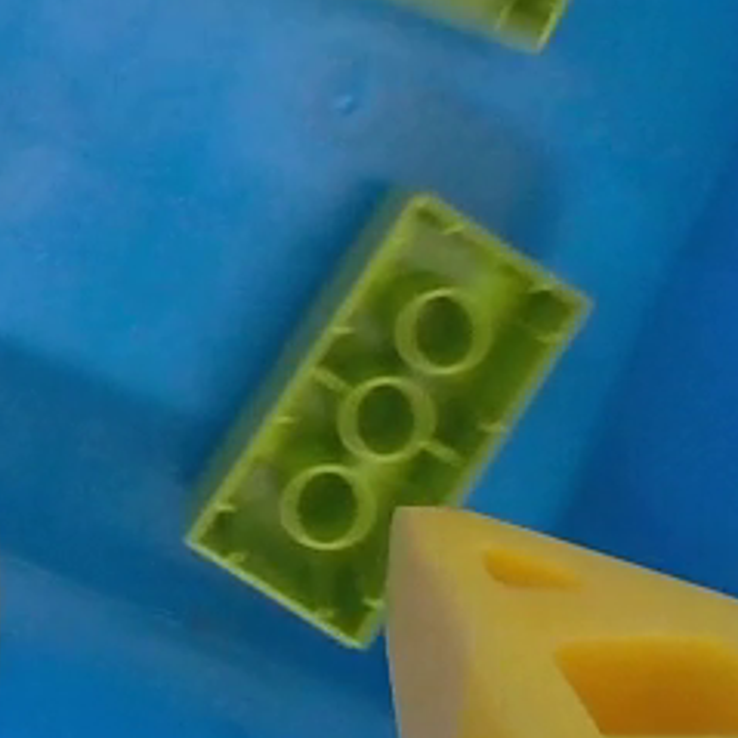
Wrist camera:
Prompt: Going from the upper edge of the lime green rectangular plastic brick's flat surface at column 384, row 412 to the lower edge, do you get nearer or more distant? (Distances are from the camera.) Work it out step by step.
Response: Normal (right, down, forward): x=0.16, y=0.21, z=-0.96
Result: More distant

